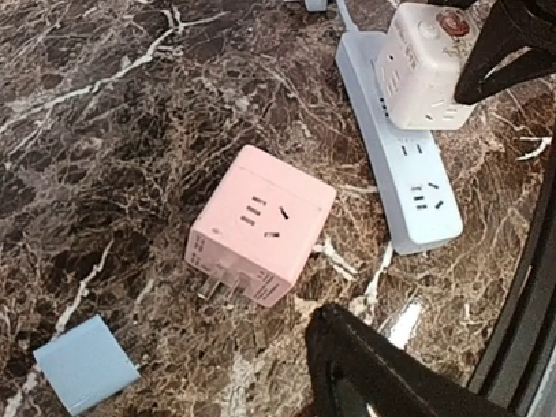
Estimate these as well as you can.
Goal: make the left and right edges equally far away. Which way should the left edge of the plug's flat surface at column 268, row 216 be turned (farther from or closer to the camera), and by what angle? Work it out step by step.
Normal (right, down, forward): (0.22, -0.39, -0.89)
Result: turn it farther from the camera by 13 degrees
